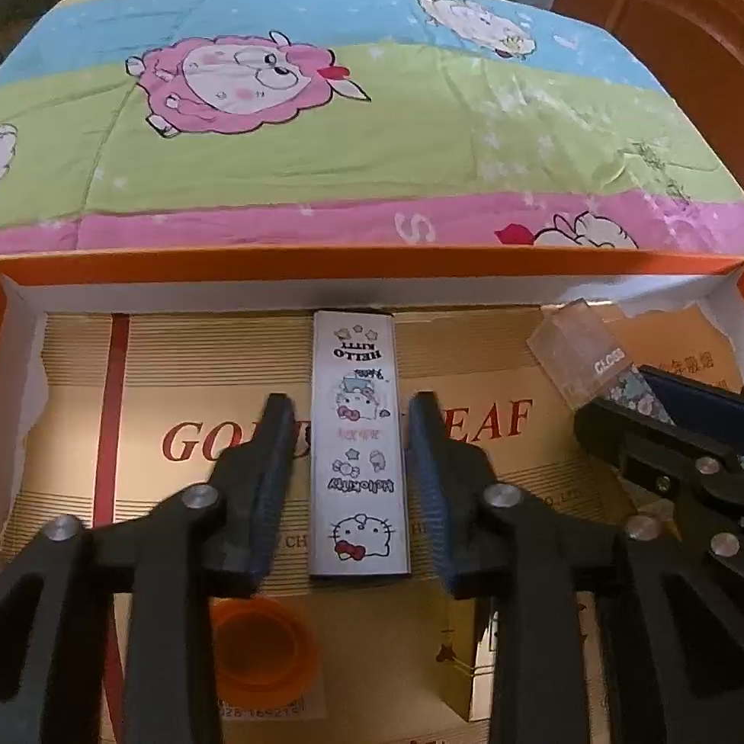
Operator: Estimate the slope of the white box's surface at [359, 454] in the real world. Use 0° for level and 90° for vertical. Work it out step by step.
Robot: Normal (right, down, forward): (0.14, -0.45, -0.88)
Up: (0.16, -0.41, -0.90)
Result: 3°
